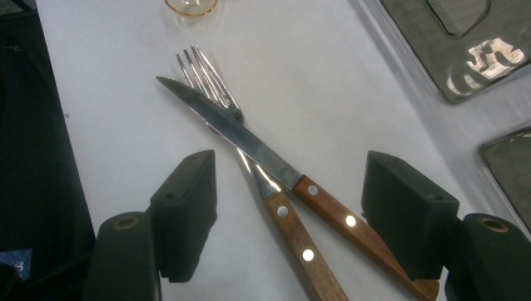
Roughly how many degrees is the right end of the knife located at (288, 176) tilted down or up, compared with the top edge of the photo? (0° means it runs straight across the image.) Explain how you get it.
Ends: right (436, 297); left (161, 72)
Result: 39° down
